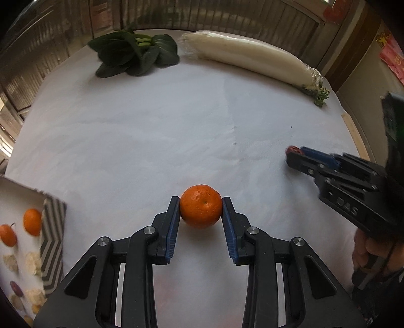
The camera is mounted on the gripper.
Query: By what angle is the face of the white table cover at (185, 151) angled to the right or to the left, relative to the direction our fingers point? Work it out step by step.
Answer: Normal (right, down, forward): x=0.15, y=-0.41, z=-0.90
Fingers: x=-0.02, y=-0.26, z=0.97
Result: 9 degrees right
